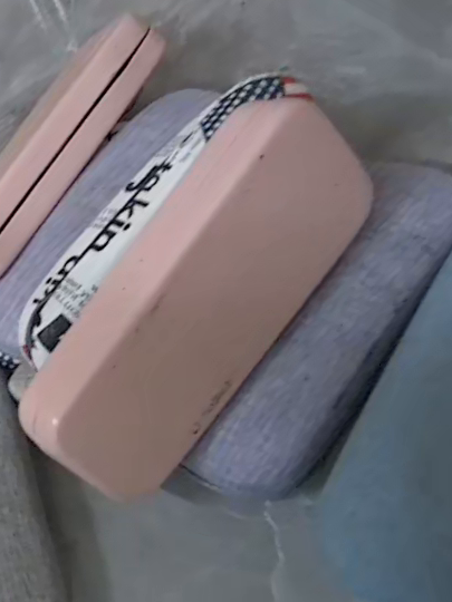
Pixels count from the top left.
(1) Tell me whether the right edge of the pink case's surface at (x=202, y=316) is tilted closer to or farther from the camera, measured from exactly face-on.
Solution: Farther
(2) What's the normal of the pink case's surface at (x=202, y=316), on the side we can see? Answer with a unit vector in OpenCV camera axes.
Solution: (0.68, 0.25, -0.68)
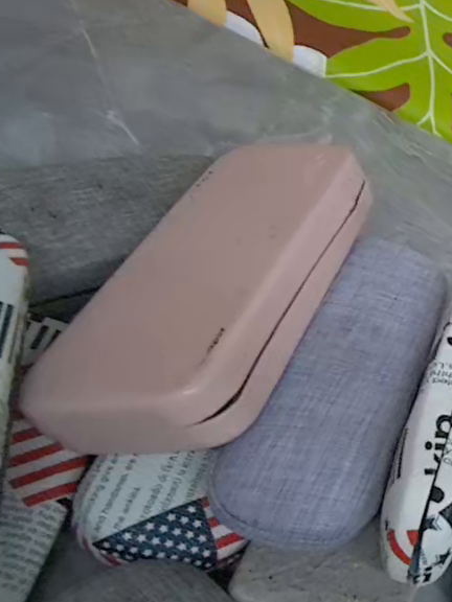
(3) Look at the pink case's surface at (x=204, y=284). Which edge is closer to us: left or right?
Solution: Right
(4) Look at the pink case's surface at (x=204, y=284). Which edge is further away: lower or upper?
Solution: Upper
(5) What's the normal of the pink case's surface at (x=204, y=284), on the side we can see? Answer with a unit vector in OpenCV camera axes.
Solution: (-0.38, -0.74, -0.55)
